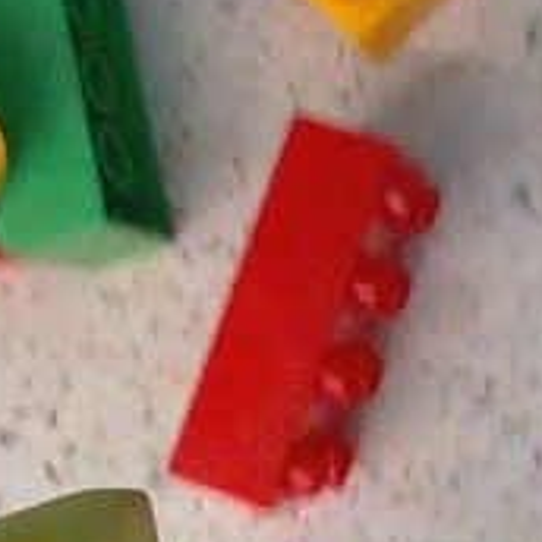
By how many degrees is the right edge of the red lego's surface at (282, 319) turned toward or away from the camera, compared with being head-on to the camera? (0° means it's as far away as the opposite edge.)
Toward the camera by 18 degrees.
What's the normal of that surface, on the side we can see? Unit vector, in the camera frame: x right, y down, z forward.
x=-0.31, y=-0.09, z=-0.95
